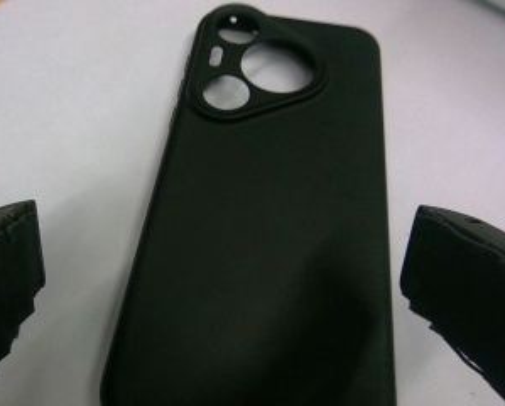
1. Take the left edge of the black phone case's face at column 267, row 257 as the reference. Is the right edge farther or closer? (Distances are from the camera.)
farther
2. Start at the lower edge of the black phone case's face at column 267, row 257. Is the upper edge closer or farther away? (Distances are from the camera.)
farther away
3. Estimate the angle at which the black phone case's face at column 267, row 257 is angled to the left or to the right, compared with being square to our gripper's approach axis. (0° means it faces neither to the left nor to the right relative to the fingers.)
1° right
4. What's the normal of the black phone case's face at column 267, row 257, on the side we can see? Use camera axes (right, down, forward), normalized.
(0.17, -0.43, -0.89)
